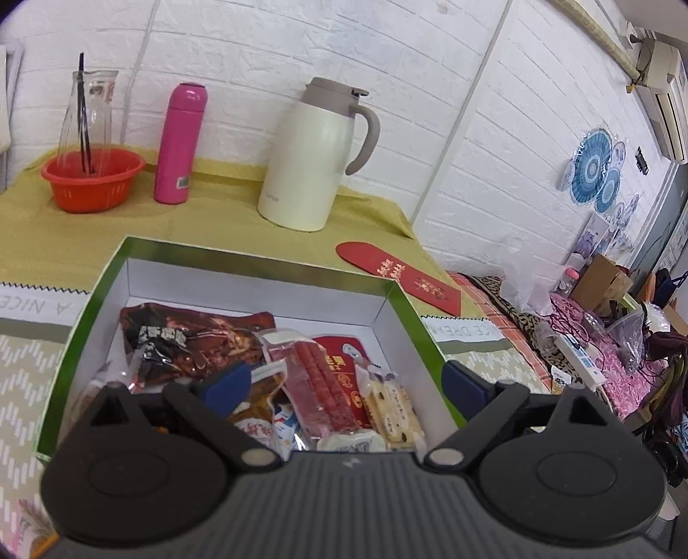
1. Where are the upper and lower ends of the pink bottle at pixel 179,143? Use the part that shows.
194,83 and 169,204
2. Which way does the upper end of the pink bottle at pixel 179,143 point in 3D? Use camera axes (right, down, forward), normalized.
[0.31, -0.85, -0.44]
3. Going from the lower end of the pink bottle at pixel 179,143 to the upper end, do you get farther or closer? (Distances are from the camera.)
Closer
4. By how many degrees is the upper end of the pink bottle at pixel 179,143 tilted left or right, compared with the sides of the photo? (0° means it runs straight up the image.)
Right by 12°
